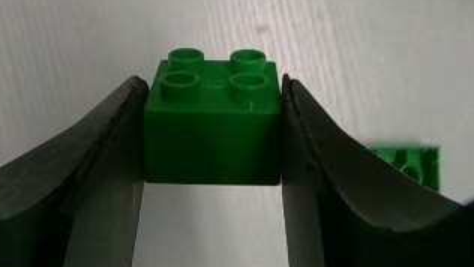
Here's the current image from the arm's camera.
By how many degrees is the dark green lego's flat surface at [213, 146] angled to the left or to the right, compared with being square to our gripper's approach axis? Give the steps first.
Normal (right, down, forward): x=-0.02, y=0.48, z=-0.88
Fingers: x=0.01, y=-0.88, z=0.48
Result: 0°

